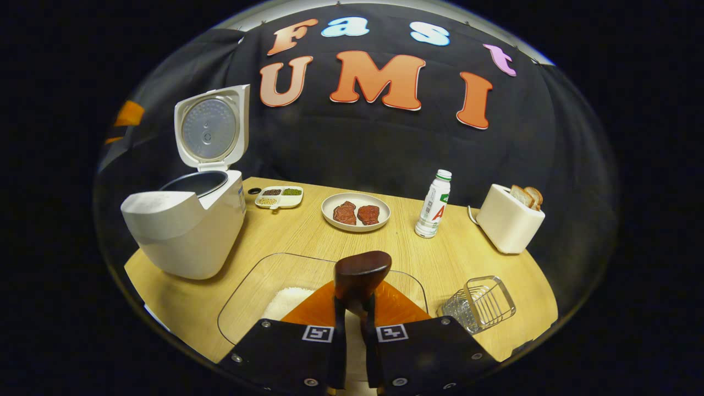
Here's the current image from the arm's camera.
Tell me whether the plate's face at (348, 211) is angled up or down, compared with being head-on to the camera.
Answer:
Up.
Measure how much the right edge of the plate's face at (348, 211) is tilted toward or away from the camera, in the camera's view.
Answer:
Away by 7°.
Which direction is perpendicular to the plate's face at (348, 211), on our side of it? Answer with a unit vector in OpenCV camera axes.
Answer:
(0.08, -0.86, -0.51)
